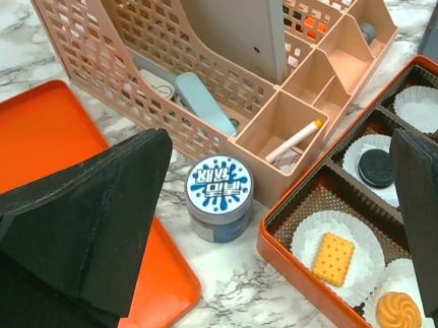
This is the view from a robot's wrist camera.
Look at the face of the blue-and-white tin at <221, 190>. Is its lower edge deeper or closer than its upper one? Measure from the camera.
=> Closer.
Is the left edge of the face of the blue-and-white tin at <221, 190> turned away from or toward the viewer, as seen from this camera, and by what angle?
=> 6 degrees away from the viewer.
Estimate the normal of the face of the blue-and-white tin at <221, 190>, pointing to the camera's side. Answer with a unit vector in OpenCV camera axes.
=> (-0.10, -0.47, -0.88)
